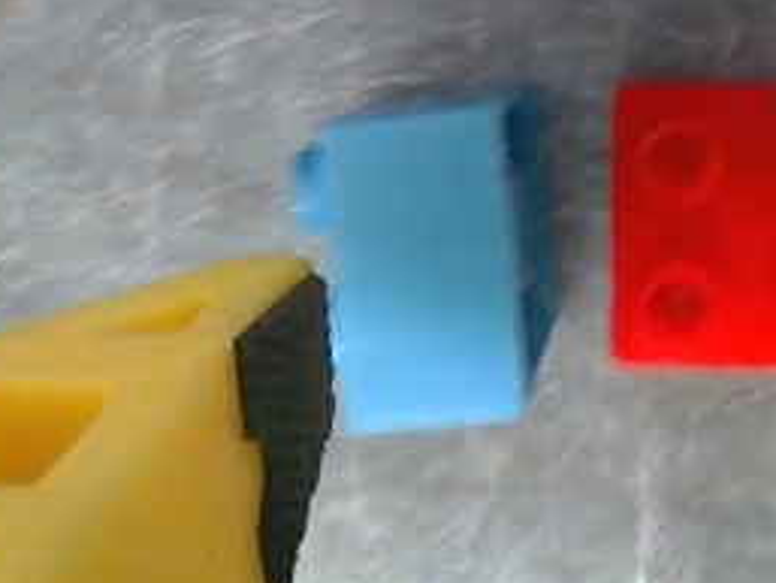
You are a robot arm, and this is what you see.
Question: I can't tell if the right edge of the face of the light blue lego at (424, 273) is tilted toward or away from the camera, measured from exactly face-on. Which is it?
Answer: toward the camera

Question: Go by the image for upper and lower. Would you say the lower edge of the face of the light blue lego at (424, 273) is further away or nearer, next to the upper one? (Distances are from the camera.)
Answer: further away

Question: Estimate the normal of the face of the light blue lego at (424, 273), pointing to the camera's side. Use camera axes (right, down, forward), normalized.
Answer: (-0.21, 0.23, -0.95)

